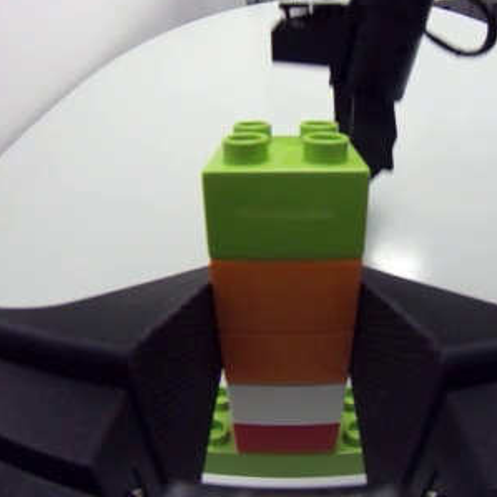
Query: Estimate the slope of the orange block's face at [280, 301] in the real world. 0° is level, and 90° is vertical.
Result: 63°.
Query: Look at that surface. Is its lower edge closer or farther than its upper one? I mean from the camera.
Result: Farther.
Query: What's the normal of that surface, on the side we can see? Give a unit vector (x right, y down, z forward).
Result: [-0.10, 0.48, -0.87]
